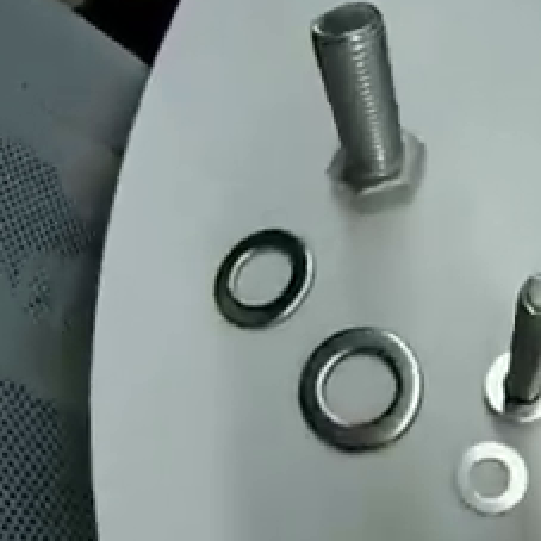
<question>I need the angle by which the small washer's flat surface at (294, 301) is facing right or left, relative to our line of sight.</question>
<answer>left by 22 degrees</answer>
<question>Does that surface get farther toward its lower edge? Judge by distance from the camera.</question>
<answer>nope</answer>
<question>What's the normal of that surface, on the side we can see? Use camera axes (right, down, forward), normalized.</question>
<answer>(-0.38, -0.47, -0.79)</answer>
